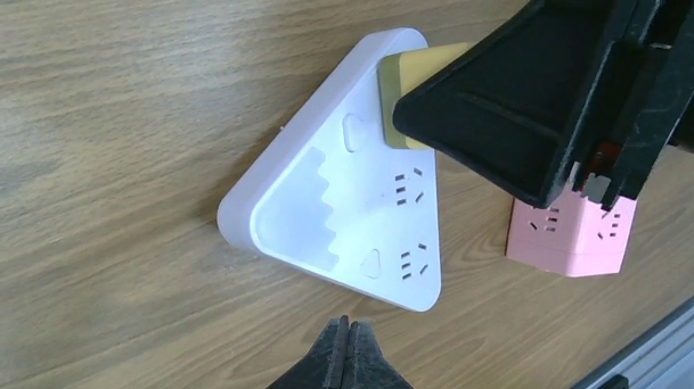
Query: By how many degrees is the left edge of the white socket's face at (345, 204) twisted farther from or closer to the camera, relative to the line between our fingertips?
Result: Closer by 40 degrees.
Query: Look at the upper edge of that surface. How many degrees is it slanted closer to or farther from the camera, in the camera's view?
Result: Closer by 7 degrees.
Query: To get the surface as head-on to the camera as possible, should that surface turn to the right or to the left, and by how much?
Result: Turn it left by 37 degrees.
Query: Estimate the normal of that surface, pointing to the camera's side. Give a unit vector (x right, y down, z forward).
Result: x=0.61, y=0.08, z=-0.79
